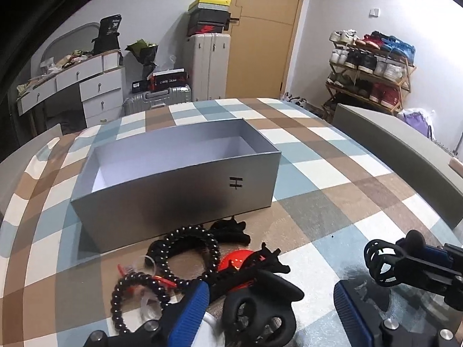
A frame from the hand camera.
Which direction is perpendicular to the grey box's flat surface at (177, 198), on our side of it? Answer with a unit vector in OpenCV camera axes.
x=0.33, y=0.52, z=-0.79
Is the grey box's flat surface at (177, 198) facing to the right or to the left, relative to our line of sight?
Right
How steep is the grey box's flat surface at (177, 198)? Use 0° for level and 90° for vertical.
89 degrees
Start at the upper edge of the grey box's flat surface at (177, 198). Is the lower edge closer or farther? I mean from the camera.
Farther
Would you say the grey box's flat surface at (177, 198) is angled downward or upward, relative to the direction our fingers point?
Down
